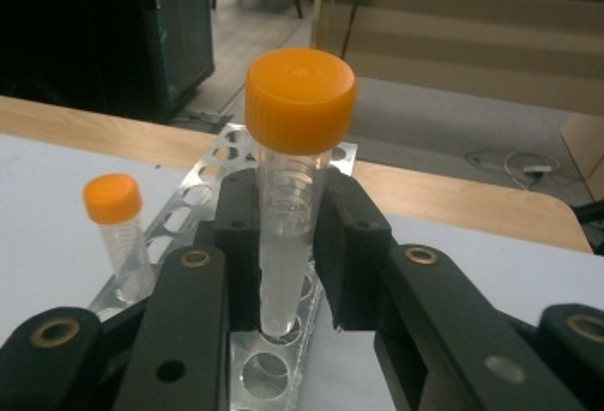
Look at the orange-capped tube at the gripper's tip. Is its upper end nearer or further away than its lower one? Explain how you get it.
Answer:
Ends: upper (303,48); lower (276,336)
Axis, lower to upper (right, down, forward): x=0.09, y=-0.64, z=-0.76
Result: nearer
